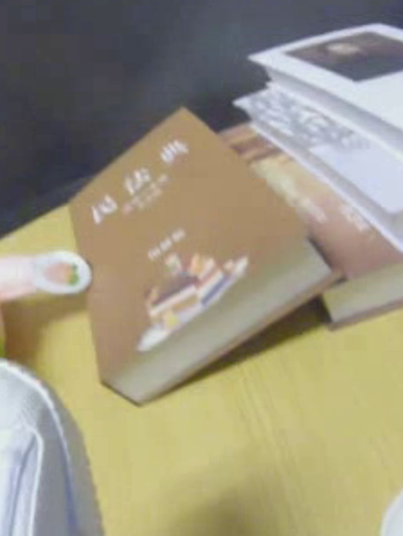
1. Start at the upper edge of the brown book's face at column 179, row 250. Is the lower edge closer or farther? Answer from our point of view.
closer
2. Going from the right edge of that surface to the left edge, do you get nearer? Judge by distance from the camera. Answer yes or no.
no
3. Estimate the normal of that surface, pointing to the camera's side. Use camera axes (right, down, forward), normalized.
x=-0.62, y=-0.56, z=-0.55
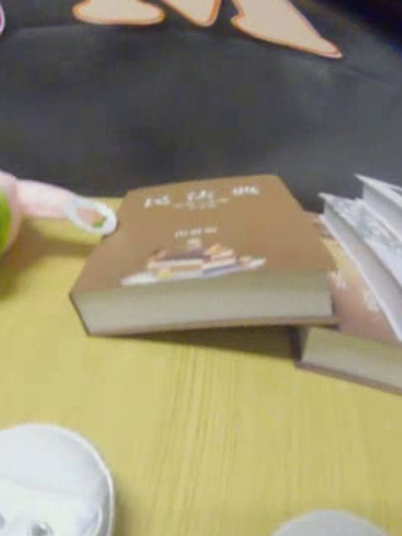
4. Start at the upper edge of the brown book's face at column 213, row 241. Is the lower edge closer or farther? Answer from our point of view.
closer
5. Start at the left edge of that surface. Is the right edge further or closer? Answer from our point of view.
closer
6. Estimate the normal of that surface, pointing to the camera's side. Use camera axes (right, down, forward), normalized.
x=-0.21, y=-0.88, z=-0.43
